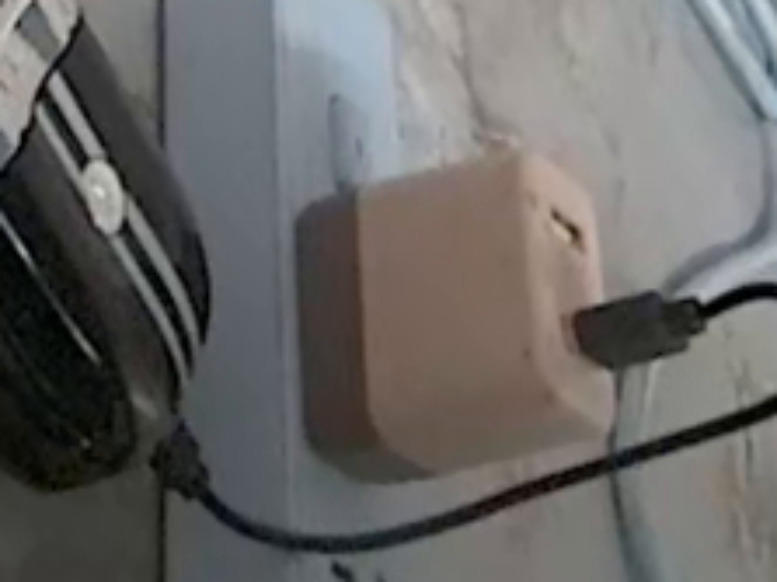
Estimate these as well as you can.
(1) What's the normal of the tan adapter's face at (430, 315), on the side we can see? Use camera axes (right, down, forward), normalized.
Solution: [-0.48, -0.26, -0.84]
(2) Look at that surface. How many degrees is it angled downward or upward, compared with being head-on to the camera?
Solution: 17° up
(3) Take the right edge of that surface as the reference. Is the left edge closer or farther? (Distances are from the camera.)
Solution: Farther
